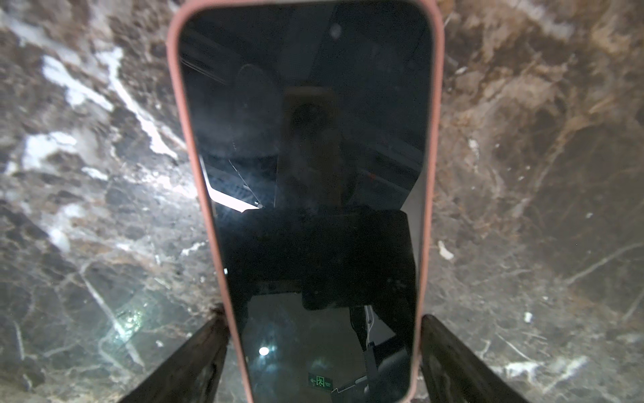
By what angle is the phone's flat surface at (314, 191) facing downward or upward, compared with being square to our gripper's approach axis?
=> Up by 11 degrees
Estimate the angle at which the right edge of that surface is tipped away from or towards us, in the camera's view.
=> Away by 2 degrees
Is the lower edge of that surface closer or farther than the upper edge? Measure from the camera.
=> Farther
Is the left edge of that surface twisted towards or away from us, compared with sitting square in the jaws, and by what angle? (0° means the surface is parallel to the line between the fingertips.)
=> Towards by 3 degrees
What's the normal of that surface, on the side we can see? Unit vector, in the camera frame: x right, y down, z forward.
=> (0.07, 0.28, -0.96)
